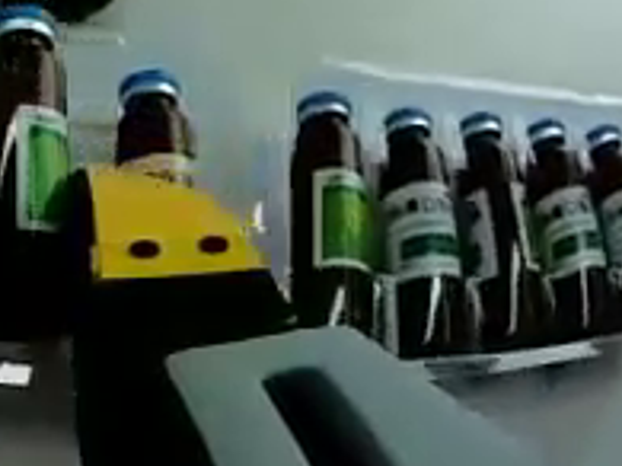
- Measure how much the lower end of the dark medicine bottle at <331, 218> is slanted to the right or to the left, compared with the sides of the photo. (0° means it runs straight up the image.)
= Right by 3°.
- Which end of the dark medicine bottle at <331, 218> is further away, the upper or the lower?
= Upper.
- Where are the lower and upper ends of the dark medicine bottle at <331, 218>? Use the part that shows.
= <335, 343> and <321, 92>
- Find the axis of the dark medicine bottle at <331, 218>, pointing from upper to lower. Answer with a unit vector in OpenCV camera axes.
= (0.06, 0.88, -0.47)
